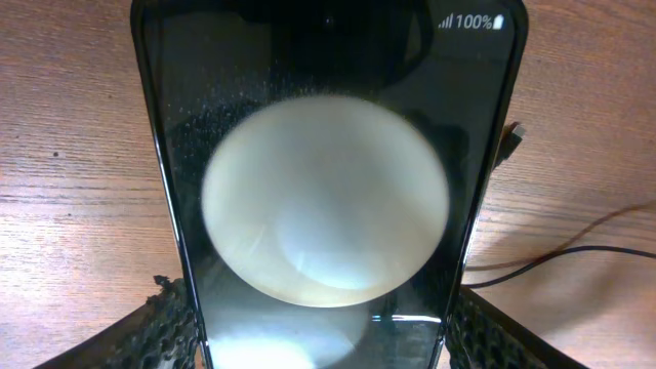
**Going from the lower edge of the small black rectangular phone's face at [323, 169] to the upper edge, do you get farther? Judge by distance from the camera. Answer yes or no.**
No

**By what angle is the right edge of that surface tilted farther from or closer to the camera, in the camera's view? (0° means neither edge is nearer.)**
Closer by 2 degrees

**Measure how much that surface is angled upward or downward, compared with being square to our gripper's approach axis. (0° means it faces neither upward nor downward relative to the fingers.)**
Up by 2 degrees

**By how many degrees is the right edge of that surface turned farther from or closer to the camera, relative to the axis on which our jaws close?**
Closer by 1 degree

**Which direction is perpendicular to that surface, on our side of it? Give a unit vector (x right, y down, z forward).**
[-0.02, 0.40, -0.92]

